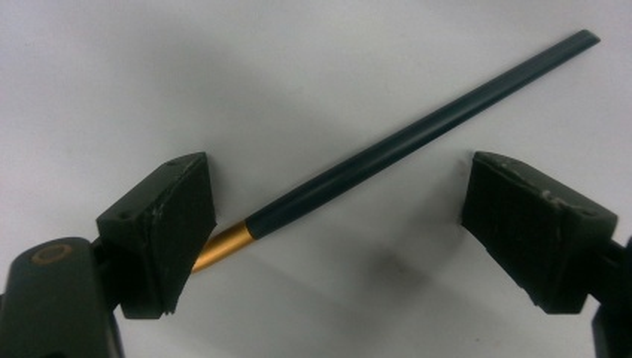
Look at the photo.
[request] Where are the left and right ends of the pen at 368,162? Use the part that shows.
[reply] 188,264 and 594,33
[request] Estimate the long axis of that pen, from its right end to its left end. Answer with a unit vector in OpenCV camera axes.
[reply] (-0.87, 0.49, 0.08)
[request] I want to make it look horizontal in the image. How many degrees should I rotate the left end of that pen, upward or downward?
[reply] Turn it 30 deg upward
